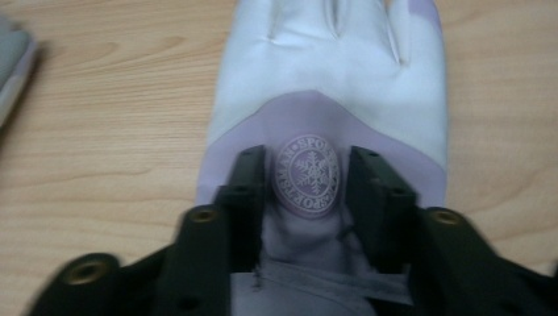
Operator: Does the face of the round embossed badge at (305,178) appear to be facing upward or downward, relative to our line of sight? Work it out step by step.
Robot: Normal (right, down, forward): (-0.03, -0.22, -0.98)
Result: Up
